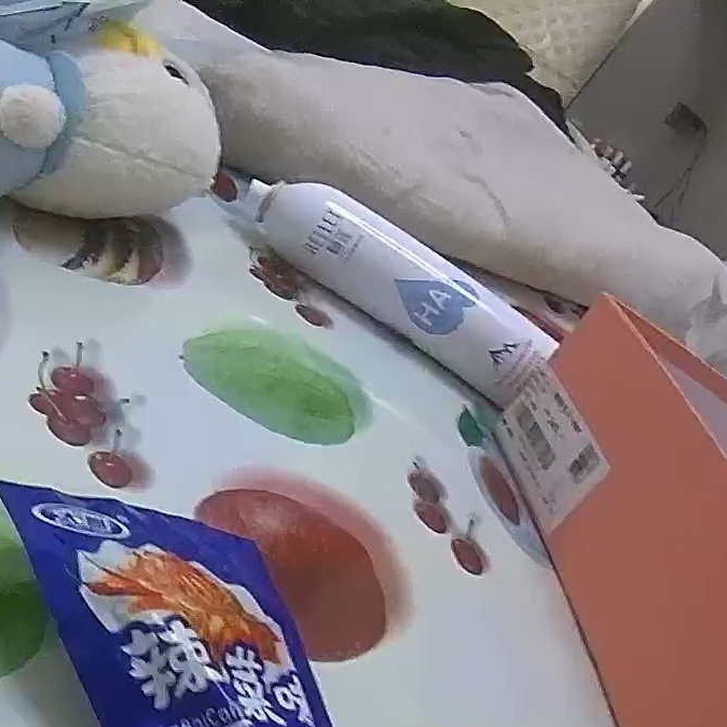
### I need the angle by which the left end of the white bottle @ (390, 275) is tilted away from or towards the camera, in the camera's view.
0°.

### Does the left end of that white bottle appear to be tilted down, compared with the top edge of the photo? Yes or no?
No.

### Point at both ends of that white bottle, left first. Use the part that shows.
(240, 183) and (532, 379)

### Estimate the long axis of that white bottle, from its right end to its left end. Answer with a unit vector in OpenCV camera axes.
x=-0.82, y=-0.57, z=-0.04

